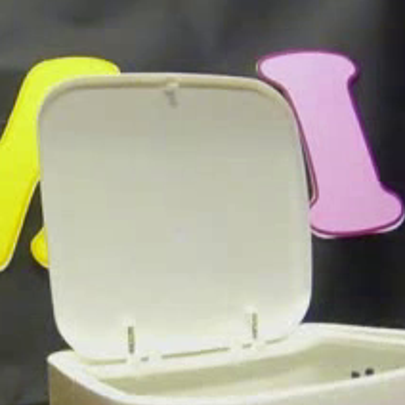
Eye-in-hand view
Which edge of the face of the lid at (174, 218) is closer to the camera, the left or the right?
left
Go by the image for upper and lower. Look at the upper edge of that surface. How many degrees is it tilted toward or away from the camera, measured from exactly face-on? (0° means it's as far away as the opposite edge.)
away by 4°
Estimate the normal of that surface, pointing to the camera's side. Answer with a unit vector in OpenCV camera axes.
(0.42, -0.09, -0.90)
